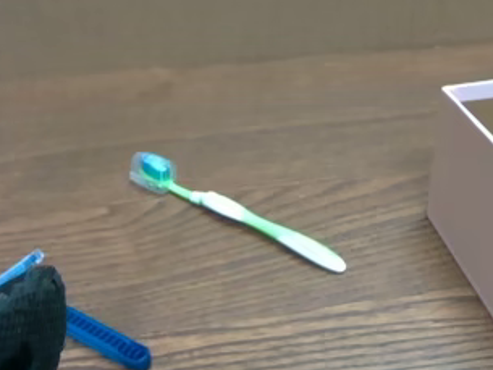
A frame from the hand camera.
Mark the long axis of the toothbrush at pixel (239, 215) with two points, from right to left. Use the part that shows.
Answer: (347, 264) and (129, 164)
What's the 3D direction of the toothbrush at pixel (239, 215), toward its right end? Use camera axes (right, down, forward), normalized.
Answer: [0.78, 0.33, -0.54]
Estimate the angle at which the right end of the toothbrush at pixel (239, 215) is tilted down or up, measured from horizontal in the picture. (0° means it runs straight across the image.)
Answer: 25 degrees down
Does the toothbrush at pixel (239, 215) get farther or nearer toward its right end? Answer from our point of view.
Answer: nearer
